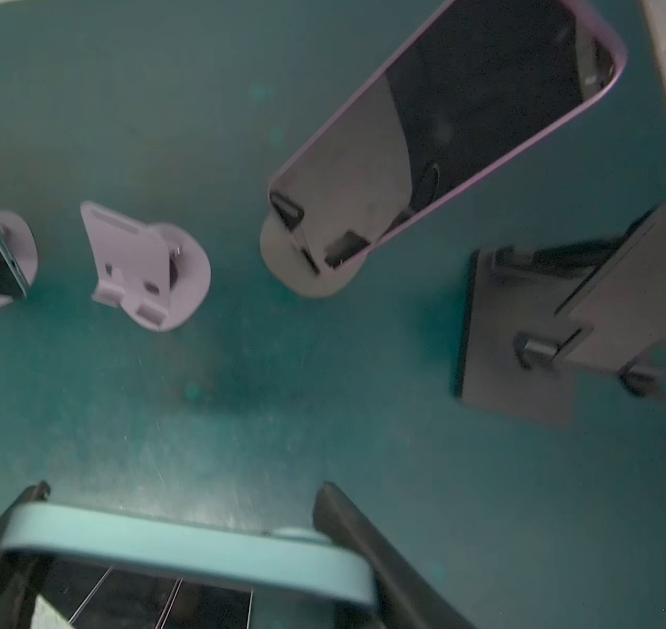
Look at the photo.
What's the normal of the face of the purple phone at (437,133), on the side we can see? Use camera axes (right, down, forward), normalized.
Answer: x=-0.34, y=0.26, z=-0.91
